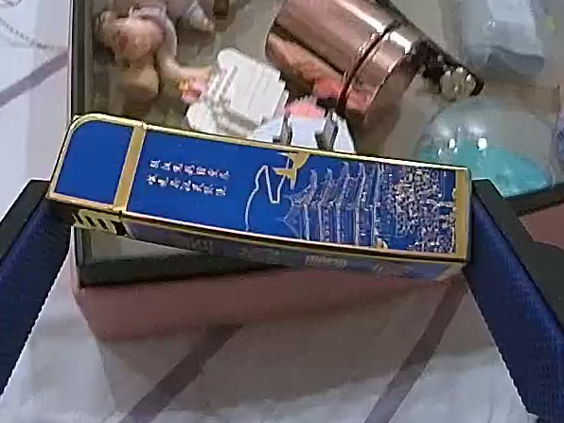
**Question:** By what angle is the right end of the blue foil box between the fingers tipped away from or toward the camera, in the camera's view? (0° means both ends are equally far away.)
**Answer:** 1° away

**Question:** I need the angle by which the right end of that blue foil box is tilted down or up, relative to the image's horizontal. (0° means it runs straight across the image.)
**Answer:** 9° down

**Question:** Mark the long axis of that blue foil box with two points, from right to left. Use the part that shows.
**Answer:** [471, 231] and [54, 163]

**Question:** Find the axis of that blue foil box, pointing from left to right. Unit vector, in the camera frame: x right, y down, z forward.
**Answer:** [0.99, 0.16, 0.05]

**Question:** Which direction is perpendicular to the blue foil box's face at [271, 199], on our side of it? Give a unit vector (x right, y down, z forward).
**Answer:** [0.11, -0.36, -0.93]

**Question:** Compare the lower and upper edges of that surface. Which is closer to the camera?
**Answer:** lower

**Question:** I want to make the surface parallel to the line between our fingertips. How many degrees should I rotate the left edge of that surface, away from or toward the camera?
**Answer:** turn it 3° away from the camera

